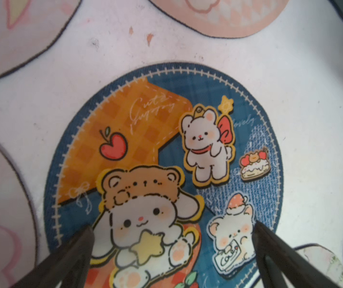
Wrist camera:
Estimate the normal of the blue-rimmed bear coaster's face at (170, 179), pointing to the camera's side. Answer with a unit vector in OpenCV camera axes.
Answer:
x=0.32, y=0.04, z=-0.95
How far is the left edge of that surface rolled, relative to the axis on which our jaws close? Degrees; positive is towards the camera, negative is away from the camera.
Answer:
18
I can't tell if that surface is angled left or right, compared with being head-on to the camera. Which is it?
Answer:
Right
